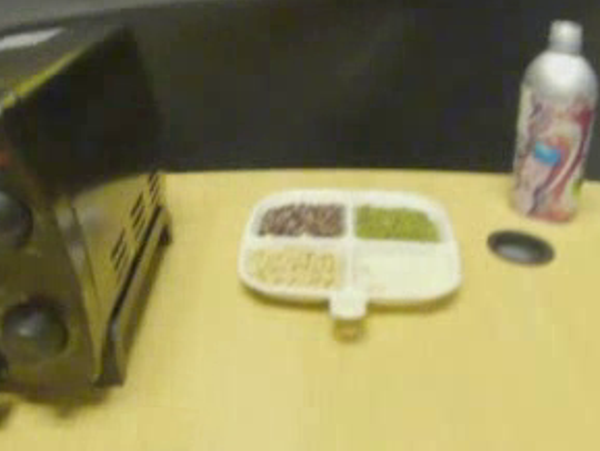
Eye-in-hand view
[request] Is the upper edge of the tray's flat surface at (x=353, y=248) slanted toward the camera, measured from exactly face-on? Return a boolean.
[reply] False
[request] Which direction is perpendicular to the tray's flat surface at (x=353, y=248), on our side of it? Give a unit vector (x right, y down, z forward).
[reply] x=-0.02, y=-0.87, z=-0.49
